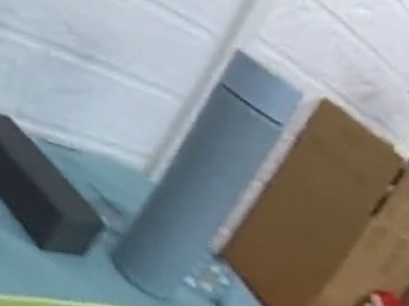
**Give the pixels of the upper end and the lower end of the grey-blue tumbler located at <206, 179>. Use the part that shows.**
<271, 72> and <135, 285>

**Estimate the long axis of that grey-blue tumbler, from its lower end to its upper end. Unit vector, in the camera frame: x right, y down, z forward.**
(0.54, -0.82, -0.18)

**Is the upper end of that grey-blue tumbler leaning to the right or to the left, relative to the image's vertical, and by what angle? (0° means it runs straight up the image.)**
32° right

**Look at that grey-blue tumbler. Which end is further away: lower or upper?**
lower

